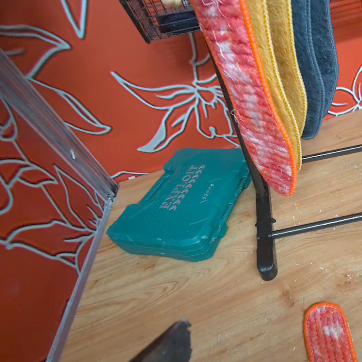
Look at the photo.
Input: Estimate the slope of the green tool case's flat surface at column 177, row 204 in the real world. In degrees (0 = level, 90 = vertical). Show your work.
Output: Normal (right, down, forward): x=-0.43, y=-0.72, z=-0.54
Up: x=-0.43, y=-0.74, z=-0.52
Result: 1°
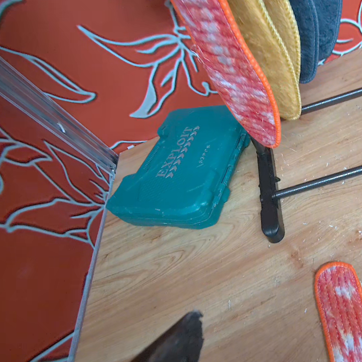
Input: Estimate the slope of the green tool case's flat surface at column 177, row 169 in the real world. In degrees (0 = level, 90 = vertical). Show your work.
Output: Normal (right, down, forward): x=-0.57, y=-0.57, z=-0.58
Up: x=-0.57, y=-0.59, z=-0.57
Result: 1°
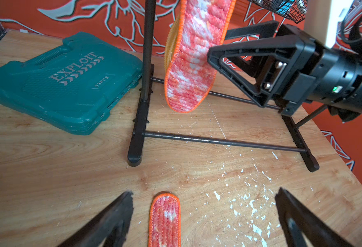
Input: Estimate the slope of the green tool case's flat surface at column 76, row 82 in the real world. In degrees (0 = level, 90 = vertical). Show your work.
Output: Normal (right, down, forward): x=0.24, y=-0.54, z=-0.81
Up: x=0.23, y=-0.55, z=-0.80
Result: 1°
